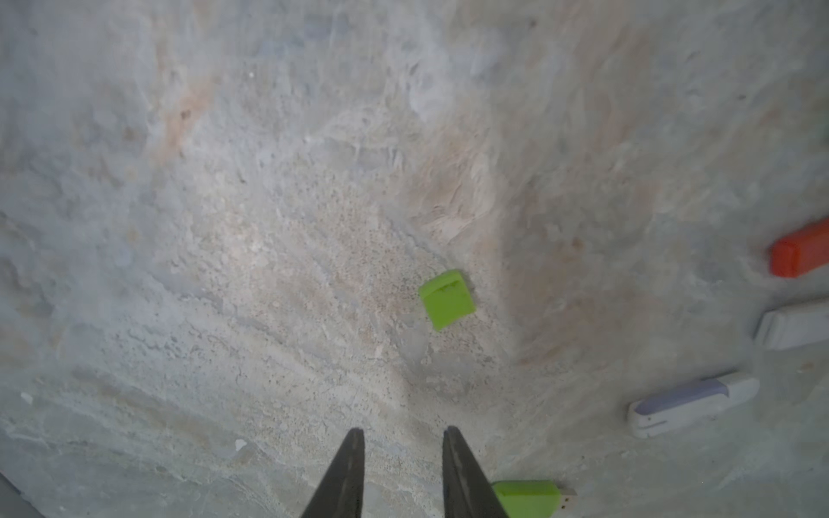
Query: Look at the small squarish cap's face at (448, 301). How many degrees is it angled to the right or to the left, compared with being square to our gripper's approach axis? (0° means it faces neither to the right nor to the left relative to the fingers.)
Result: to the right by 9 degrees
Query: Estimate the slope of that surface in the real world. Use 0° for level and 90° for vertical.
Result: 4 degrees
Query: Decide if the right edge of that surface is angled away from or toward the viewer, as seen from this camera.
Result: away from the viewer
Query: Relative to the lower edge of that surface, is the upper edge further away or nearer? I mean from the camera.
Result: nearer
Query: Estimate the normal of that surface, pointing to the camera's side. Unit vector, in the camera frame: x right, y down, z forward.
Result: x=0.18, y=0.25, z=-0.95
